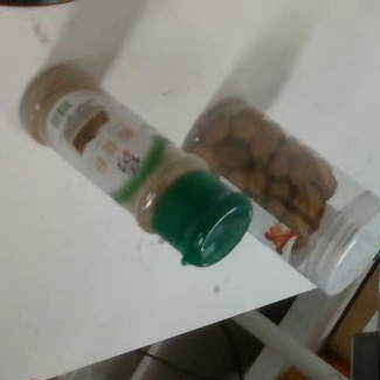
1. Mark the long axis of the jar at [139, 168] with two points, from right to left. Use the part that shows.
[236, 245] and [30, 82]
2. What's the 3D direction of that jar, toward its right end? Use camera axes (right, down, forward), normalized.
(0.70, 0.56, -0.45)
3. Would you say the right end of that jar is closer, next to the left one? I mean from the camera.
Yes.
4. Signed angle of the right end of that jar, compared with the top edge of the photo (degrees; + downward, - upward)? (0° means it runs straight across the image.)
38
